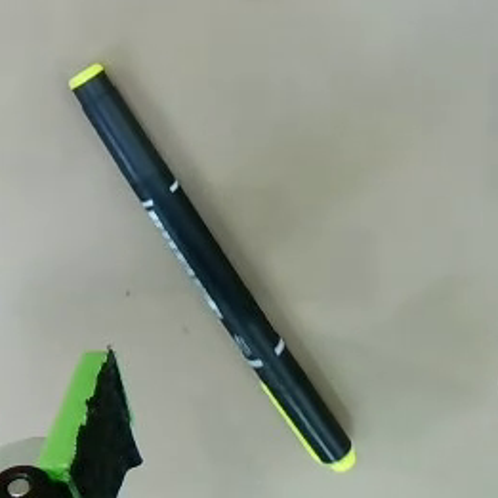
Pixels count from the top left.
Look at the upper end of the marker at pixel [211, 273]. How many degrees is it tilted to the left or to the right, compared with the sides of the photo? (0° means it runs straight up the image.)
left by 33 degrees
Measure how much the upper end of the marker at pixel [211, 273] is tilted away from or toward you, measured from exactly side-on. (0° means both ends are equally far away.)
toward by 24 degrees
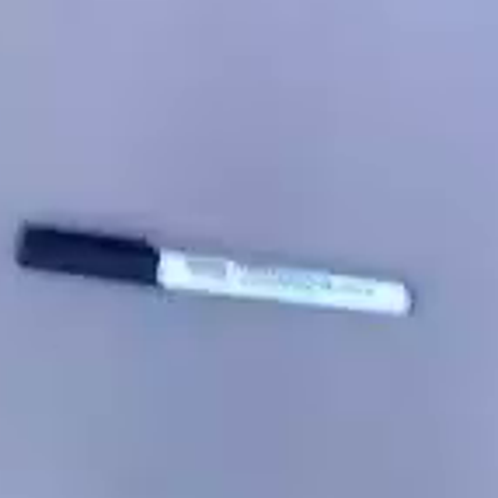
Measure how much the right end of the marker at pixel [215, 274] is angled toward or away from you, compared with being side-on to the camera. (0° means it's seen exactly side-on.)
away by 2 degrees
